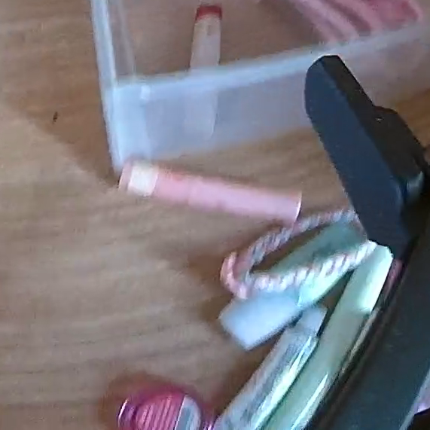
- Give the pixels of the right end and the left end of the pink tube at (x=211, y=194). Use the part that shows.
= (x=302, y=211) and (x=121, y=171)
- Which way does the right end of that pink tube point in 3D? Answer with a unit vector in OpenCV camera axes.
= (0.97, 0.24, 0.08)
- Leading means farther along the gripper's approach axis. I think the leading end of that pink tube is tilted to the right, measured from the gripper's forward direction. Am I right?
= No.
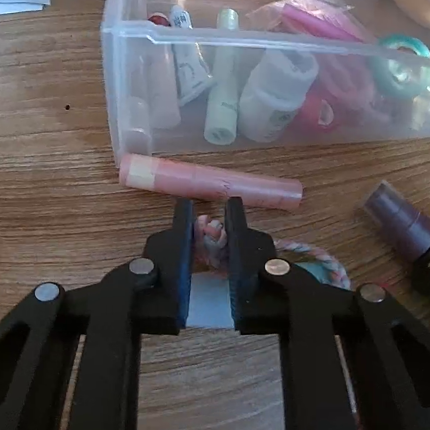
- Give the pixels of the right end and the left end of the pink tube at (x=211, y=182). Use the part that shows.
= (x=302, y=196) and (x=120, y=165)
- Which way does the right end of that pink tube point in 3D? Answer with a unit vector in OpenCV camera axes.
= (0.98, 0.15, 0.16)
